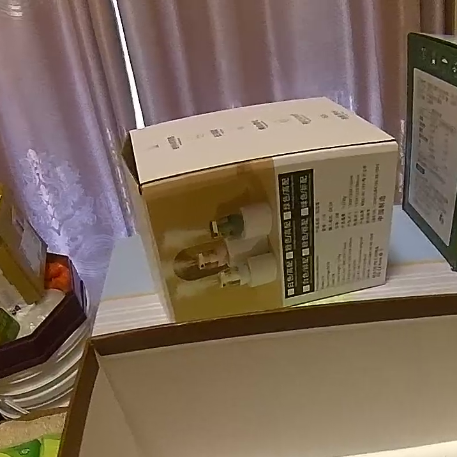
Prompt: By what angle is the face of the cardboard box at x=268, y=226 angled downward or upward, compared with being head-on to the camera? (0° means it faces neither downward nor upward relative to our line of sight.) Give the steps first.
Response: Normal (right, down, forward): (0.24, 0.45, -0.86)
Result: downward by 29 deg

